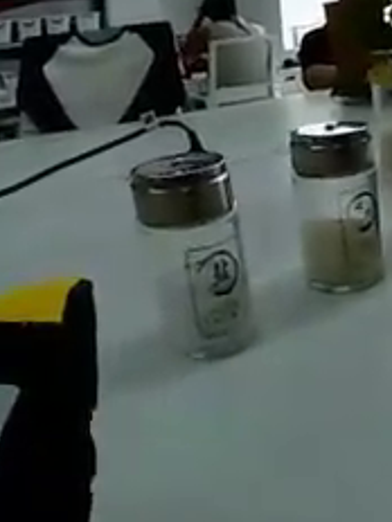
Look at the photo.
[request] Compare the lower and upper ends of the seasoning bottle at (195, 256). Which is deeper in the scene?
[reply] Lower.
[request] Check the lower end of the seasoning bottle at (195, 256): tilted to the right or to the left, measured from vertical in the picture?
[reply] Right.
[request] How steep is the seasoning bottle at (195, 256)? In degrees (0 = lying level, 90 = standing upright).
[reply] 87 deg.
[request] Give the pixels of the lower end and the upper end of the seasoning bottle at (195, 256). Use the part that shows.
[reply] (216, 356) and (179, 154)
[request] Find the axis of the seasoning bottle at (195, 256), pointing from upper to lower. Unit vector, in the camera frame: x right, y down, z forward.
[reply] x=0.14, y=0.92, z=0.36
